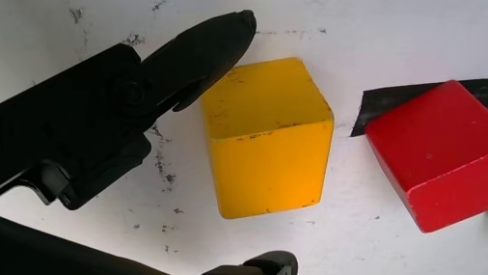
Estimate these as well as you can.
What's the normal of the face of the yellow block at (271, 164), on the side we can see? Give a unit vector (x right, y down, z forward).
(0.20, 0.63, -0.75)

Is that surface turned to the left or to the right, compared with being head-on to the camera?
right

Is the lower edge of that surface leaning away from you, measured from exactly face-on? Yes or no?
yes

